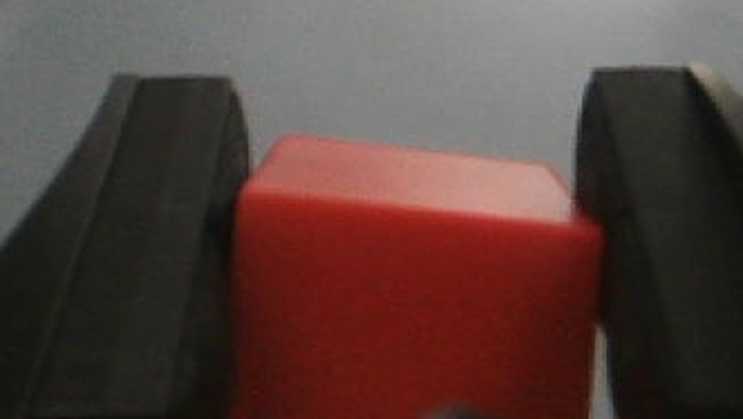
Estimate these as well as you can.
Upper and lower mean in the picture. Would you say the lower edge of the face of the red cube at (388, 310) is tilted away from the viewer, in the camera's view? yes
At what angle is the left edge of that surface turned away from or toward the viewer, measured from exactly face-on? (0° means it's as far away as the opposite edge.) 6 degrees away from the viewer
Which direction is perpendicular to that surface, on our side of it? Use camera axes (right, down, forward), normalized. (-0.10, 0.53, -0.84)
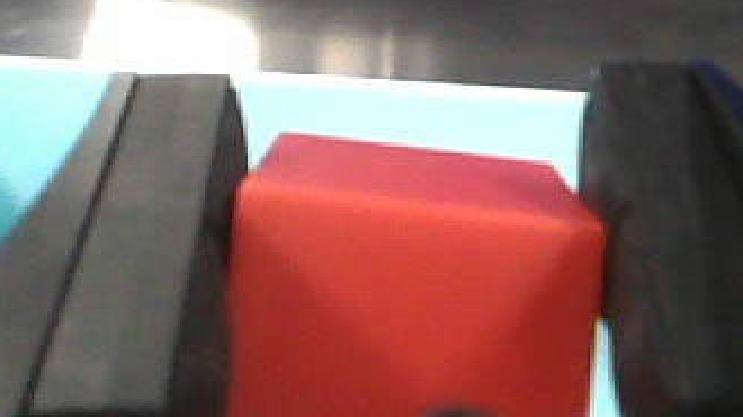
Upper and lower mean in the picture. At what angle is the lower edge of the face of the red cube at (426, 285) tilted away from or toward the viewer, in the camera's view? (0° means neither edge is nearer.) 27 degrees away from the viewer
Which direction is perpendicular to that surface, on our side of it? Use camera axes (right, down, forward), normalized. (-0.05, 0.40, -0.91)
